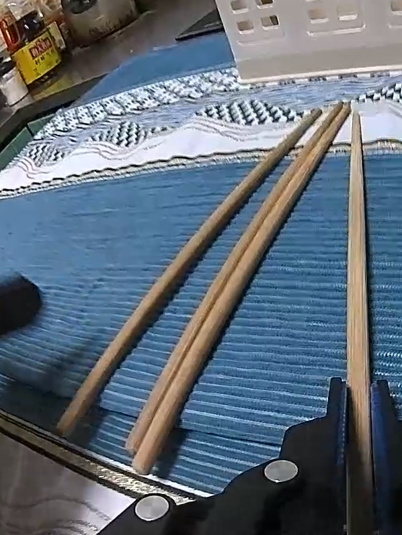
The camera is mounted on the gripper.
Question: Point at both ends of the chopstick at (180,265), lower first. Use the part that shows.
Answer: (62,435) and (319,111)

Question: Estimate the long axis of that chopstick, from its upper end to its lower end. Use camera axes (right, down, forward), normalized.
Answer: x=-0.59, y=0.74, z=-0.34

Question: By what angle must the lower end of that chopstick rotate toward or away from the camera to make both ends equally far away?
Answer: turn it 23 deg away from the camera

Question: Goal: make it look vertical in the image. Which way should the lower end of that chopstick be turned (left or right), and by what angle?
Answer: turn it 38 deg right

